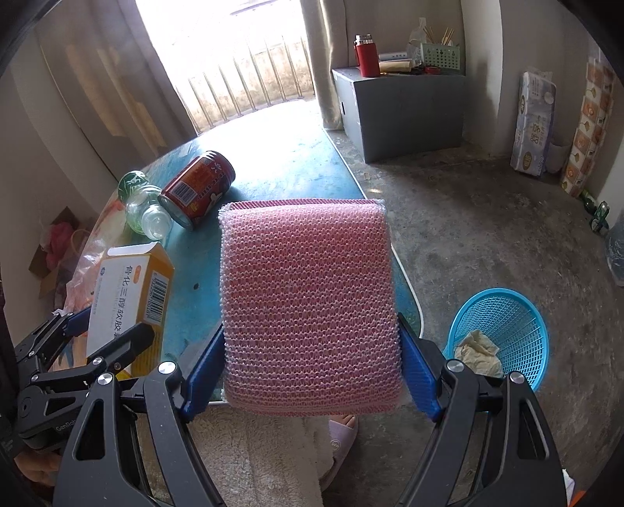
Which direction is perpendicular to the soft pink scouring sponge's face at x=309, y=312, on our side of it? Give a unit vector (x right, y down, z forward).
(0.02, -0.36, -0.93)
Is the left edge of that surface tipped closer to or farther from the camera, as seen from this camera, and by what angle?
closer to the camera by 1°
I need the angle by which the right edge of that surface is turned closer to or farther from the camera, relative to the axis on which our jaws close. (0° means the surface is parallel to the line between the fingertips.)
farther from the camera by 1°
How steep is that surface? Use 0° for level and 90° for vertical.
21°
